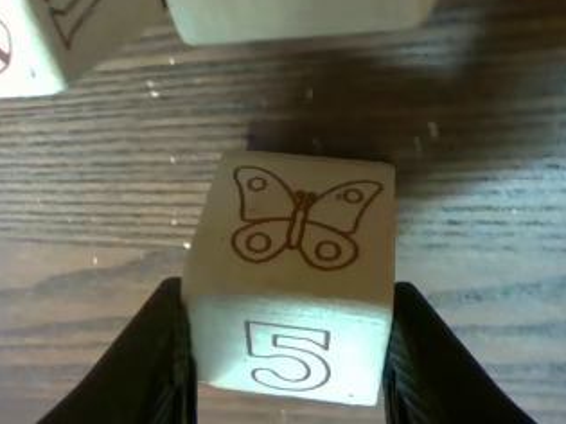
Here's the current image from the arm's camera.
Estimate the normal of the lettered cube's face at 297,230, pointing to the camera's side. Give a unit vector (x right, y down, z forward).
x=-0.02, y=-0.66, z=-0.75
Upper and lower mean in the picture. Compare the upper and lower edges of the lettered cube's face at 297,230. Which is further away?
the upper edge
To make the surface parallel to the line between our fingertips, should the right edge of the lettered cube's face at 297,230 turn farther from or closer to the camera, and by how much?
0°
